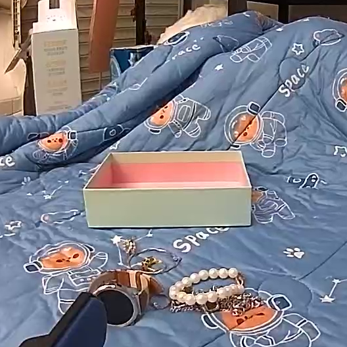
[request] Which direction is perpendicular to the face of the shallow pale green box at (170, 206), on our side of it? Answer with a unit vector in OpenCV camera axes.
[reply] (-0.07, 0.32, -0.94)
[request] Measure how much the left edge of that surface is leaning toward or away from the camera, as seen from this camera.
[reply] Away by 5 degrees.
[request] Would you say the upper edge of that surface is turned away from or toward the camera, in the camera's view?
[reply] Toward.
